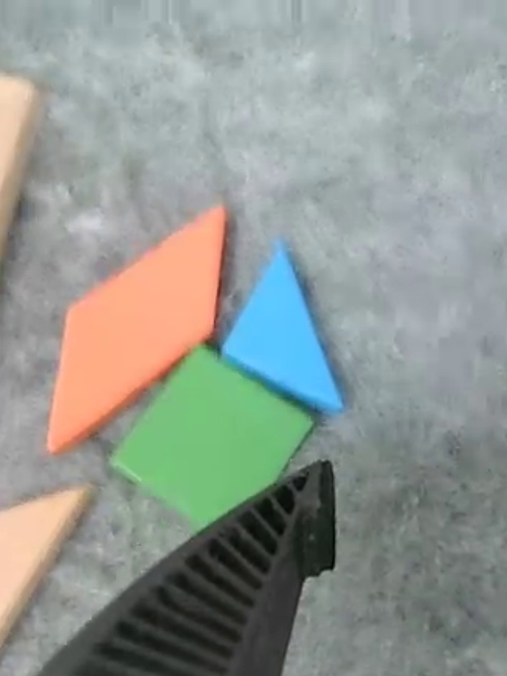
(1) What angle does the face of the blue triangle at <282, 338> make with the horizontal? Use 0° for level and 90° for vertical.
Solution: 1 deg.
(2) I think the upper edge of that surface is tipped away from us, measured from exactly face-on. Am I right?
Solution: Yep.
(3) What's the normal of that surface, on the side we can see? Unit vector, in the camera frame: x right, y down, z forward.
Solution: x=-0.03, y=-0.30, z=-0.95
